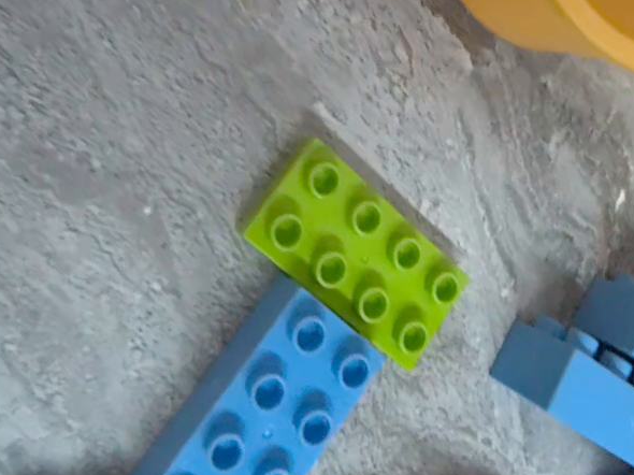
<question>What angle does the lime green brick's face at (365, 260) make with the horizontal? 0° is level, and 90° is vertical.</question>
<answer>3 degrees</answer>
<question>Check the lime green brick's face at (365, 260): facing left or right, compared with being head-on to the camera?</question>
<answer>Right</answer>
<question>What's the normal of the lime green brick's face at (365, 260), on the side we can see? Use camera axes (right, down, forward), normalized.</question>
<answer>x=0.27, y=0.20, z=-0.94</answer>
